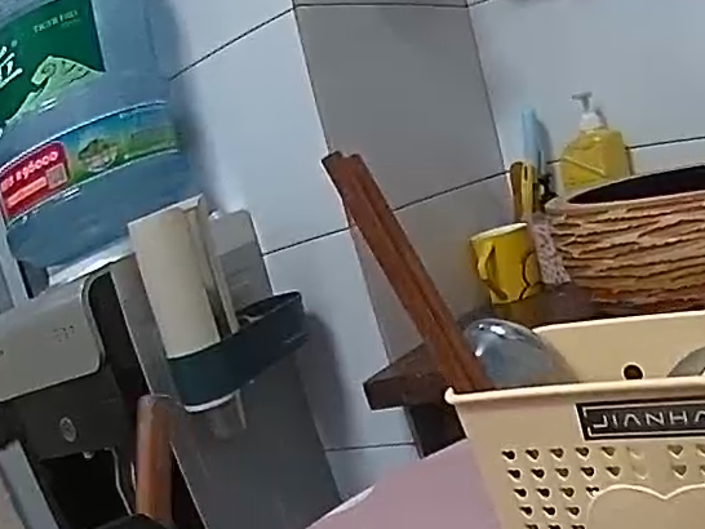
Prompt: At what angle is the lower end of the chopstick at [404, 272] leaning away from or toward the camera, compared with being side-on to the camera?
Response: 0 degrees

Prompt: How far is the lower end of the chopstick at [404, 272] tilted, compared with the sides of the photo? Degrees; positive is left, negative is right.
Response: -30

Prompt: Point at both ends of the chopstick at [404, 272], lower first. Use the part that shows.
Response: [475, 395] and [334, 149]

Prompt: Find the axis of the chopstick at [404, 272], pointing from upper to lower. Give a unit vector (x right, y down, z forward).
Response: x=0.51, y=0.86, z=-0.04

